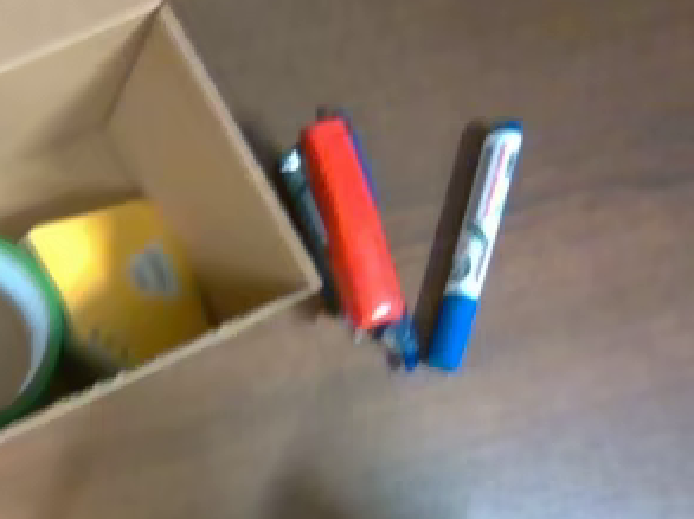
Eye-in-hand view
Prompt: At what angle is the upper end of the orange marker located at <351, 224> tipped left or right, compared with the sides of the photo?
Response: left by 15 degrees

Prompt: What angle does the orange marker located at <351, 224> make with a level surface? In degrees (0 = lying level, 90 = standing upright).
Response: 8 degrees

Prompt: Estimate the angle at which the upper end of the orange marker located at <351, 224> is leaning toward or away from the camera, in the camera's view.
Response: away by 4 degrees

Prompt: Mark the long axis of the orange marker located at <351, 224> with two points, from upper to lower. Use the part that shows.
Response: <322, 119> and <379, 329>

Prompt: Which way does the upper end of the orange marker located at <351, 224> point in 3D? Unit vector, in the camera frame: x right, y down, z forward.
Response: x=-0.26, y=-0.96, z=0.02

